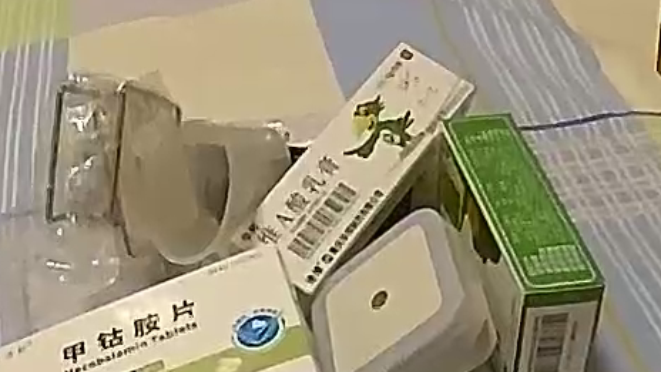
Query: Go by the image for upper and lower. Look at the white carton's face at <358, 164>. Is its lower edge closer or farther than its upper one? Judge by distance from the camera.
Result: closer
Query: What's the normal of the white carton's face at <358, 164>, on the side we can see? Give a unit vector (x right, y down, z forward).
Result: x=0.09, y=-0.49, z=-0.87
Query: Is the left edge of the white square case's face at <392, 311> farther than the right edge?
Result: yep
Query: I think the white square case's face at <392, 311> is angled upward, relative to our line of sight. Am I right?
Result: yep
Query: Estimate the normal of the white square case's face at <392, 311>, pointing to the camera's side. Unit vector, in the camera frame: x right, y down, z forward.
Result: x=-0.67, y=-0.55, z=-0.51
